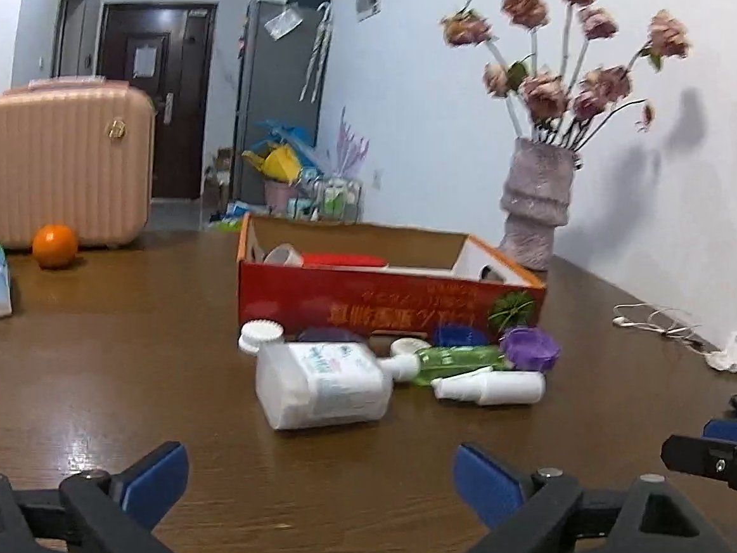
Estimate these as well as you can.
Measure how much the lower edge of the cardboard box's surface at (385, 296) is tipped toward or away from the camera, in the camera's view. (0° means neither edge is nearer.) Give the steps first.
Normal (right, down, forward): [0.21, 0.36, -0.91]
Result: Away from the camera by 24 degrees.

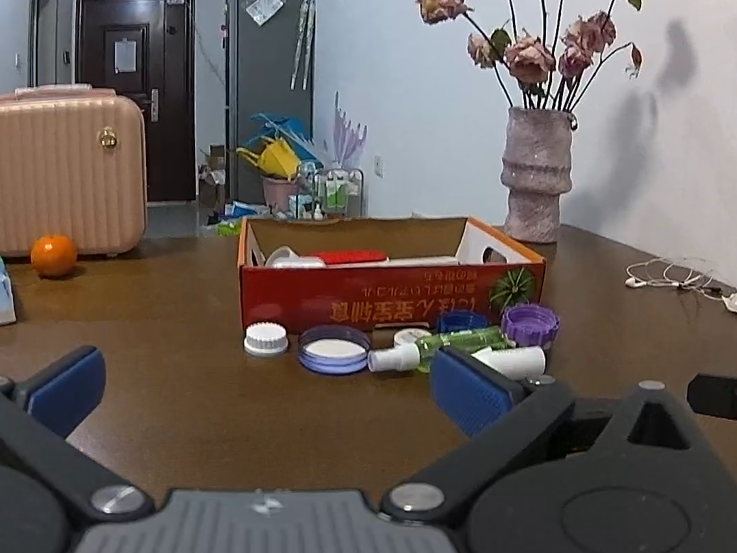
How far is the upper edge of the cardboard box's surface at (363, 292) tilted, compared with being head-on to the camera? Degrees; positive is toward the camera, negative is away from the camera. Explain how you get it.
Normal (right, down, forward): [0.22, 0.35, -0.91]
Result: 23

